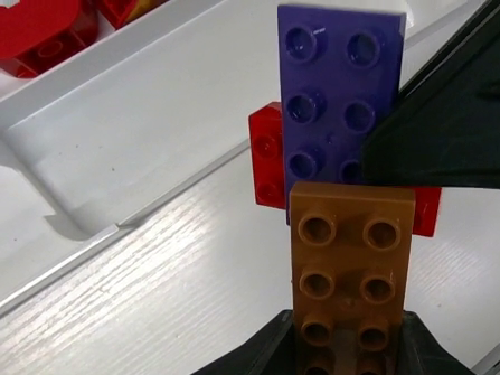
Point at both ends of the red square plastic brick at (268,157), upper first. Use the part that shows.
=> (264,102) and (270,209)
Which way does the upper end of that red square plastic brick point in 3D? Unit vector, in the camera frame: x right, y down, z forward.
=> (-0.06, -0.93, -0.36)
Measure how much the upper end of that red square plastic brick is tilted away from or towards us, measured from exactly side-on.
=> Towards us by 18 degrees.
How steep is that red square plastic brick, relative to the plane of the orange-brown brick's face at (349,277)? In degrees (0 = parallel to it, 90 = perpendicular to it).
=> 7 degrees.
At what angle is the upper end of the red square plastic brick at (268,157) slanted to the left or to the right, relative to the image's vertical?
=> To the left by 3 degrees.
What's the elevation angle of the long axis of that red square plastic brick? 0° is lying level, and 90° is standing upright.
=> 23 degrees.
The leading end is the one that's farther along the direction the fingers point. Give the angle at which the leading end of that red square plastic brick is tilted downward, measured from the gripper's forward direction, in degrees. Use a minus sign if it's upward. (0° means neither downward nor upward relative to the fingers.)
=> -72
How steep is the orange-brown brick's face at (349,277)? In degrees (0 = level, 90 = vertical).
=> 26 degrees.
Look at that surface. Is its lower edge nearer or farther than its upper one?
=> Farther.
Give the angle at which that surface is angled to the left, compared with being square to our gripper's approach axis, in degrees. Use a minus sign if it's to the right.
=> 3
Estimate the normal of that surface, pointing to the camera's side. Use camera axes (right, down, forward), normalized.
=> (-0.28, 0.25, -0.93)
